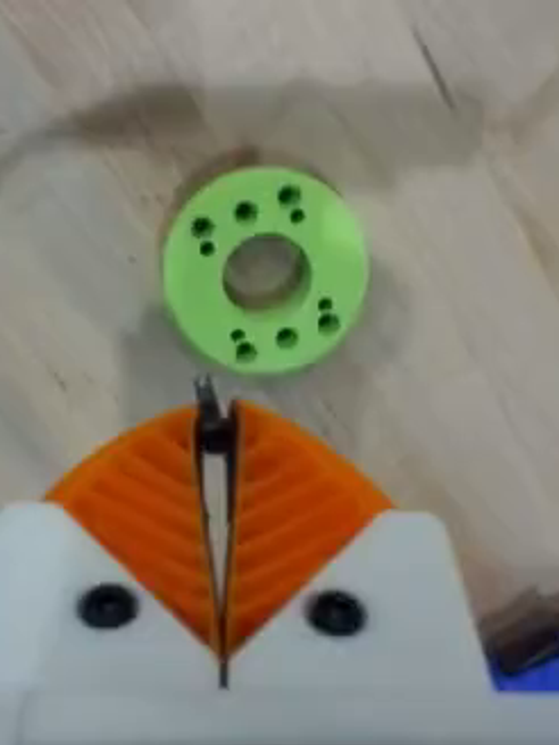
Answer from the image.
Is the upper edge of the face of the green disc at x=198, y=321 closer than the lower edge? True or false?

true

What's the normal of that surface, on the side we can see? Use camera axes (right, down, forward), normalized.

(0.15, 0.29, -0.94)

